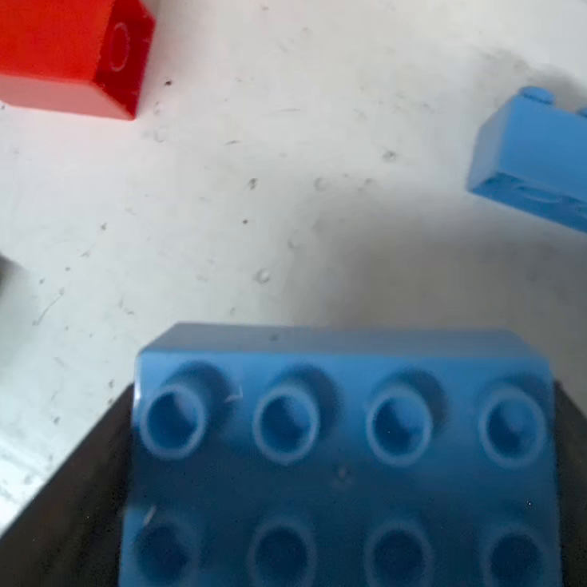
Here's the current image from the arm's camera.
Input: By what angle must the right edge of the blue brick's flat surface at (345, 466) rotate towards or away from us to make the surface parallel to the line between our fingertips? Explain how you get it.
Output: Normal (right, down, forward): x=-0.06, y=0.13, z=-0.99
Line between the fingertips: x=1.00, y=0.01, z=-0.08
Result: turn it towards us by 1°
